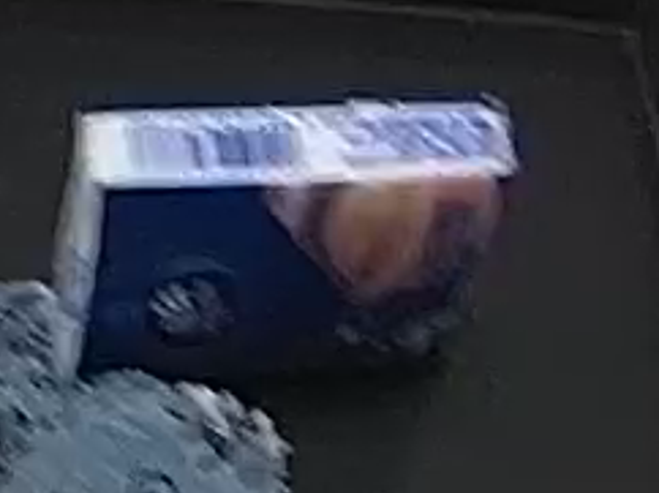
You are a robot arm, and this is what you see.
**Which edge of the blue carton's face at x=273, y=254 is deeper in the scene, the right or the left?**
Right.

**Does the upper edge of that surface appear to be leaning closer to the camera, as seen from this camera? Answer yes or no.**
Yes.

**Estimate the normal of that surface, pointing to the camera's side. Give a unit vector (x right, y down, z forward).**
(0.22, 0.65, -0.72)

